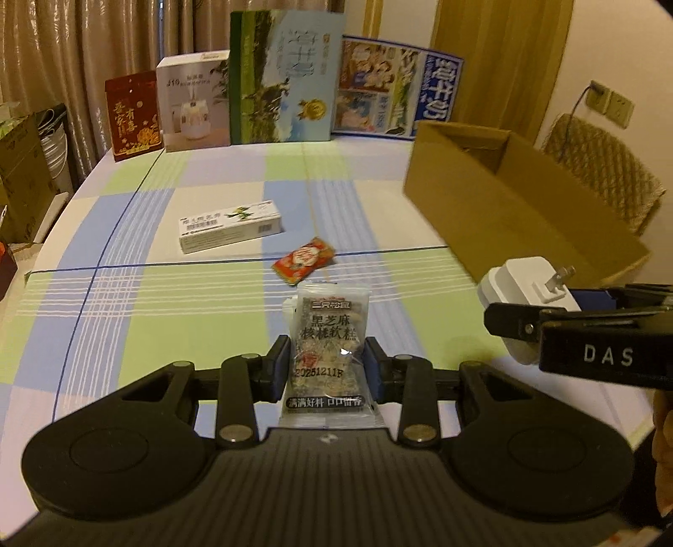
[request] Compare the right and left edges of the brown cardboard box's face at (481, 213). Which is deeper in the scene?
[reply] the left edge
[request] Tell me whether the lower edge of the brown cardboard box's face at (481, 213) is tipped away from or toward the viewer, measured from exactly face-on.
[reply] away from the viewer
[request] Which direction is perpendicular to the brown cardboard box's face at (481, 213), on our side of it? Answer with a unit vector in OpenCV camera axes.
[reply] x=-0.94, y=0.19, z=-0.27
